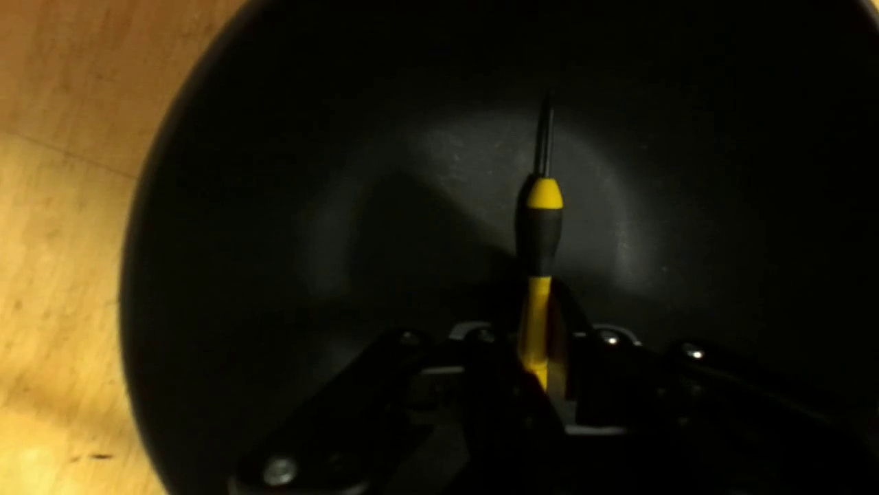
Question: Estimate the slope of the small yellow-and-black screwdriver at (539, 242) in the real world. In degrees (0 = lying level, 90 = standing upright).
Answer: 10°

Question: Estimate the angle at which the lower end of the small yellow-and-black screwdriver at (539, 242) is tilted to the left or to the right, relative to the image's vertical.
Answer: to the left by 3°

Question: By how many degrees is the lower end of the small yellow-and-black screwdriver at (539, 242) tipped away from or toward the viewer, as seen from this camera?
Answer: toward the viewer by 1°

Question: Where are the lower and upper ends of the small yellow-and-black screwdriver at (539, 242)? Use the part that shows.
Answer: (532, 387) and (547, 95)

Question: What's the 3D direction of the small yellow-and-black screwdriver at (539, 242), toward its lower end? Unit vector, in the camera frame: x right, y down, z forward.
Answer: (-0.05, 1.00, 0.01)

